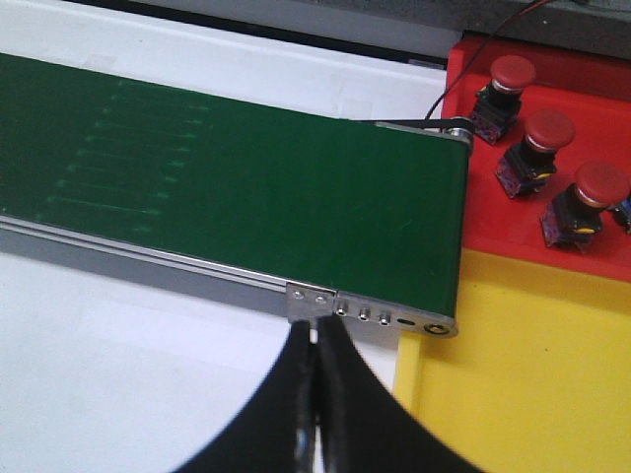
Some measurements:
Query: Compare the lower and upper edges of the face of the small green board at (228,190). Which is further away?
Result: upper
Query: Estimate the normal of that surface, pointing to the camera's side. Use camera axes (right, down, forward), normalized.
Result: [0.03, -0.50, -0.87]
